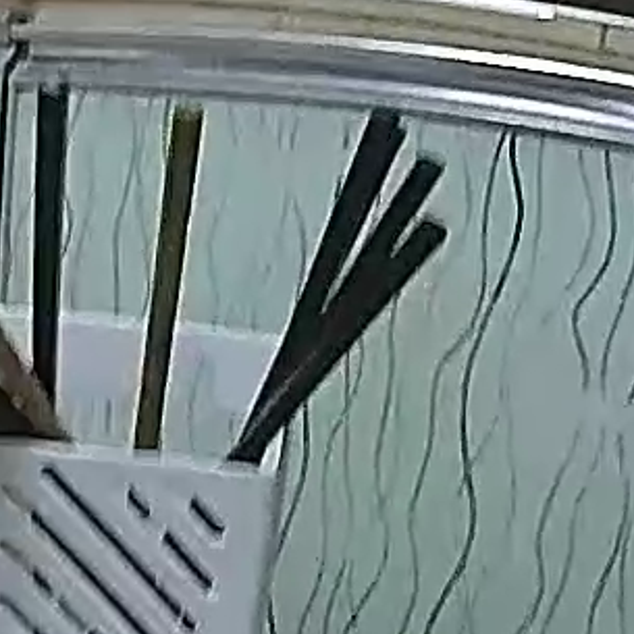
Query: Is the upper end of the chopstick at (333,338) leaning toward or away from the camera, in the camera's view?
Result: toward
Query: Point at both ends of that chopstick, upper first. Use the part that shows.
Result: (437,218) and (230,461)
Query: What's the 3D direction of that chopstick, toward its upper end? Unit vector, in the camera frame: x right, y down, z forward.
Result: (0.51, -0.63, -0.59)
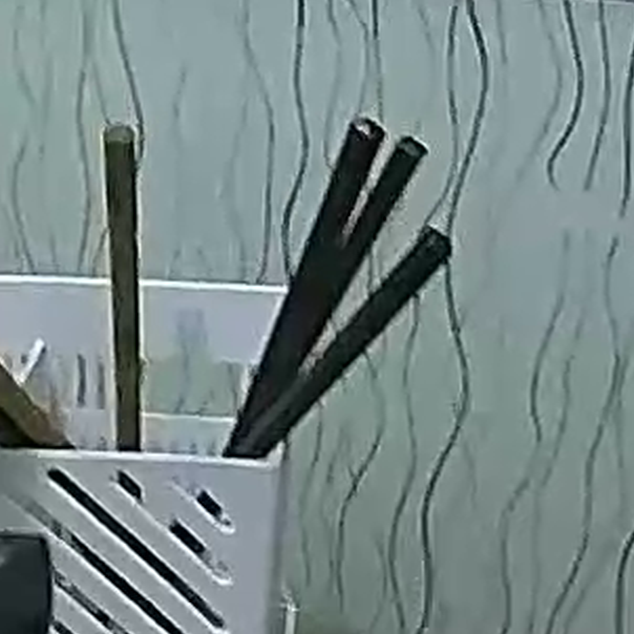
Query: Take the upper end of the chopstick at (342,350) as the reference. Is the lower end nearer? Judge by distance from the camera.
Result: no
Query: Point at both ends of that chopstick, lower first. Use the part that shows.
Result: (235,464) and (448,235)
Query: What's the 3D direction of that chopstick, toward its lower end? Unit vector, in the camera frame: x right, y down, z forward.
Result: (-0.50, 0.57, 0.65)
